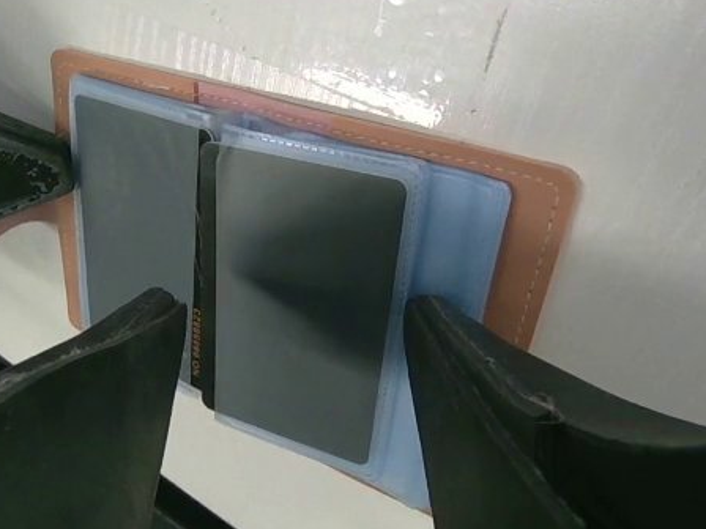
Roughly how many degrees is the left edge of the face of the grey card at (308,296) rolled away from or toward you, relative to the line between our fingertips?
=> 24° away from me
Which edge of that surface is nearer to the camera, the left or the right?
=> the right edge
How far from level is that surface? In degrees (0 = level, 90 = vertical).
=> 5°
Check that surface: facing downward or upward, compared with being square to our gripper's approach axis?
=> upward
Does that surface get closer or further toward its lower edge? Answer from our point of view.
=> further
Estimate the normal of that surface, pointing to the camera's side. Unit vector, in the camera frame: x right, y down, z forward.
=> (-0.33, 0.38, -0.86)
